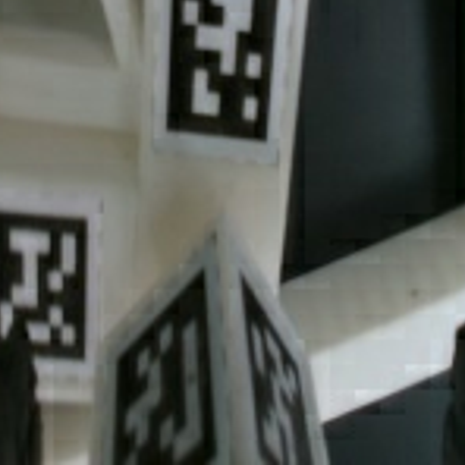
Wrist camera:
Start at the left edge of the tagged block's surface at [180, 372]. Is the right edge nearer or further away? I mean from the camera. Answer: nearer
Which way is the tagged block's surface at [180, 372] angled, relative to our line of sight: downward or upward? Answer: up
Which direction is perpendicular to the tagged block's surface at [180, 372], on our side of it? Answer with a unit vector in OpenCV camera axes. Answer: (-0.54, -0.55, -0.63)
